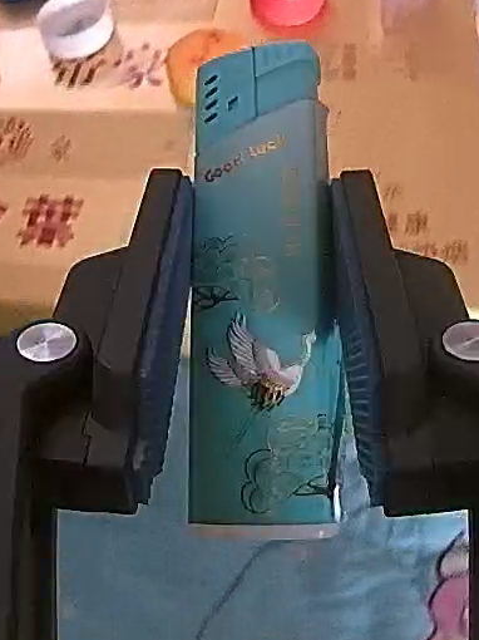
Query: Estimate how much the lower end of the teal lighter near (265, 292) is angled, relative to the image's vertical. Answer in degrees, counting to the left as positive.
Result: -1
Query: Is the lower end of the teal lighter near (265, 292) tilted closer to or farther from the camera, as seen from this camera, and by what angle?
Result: 16 degrees closer
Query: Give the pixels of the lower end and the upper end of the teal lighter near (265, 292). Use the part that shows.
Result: (270, 537) and (260, 43)
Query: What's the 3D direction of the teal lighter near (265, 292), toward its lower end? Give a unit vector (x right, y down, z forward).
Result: [0.00, 0.98, -0.21]
